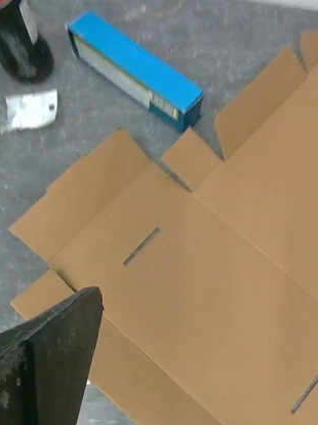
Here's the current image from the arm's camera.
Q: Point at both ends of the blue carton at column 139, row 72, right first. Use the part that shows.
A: column 199, row 117 and column 70, row 22
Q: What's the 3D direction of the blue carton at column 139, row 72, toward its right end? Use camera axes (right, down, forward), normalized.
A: [0.77, 0.59, -0.25]
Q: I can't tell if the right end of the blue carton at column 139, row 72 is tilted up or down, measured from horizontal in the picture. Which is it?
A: Down.
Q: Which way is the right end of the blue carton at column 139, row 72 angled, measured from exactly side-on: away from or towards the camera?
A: Towards.
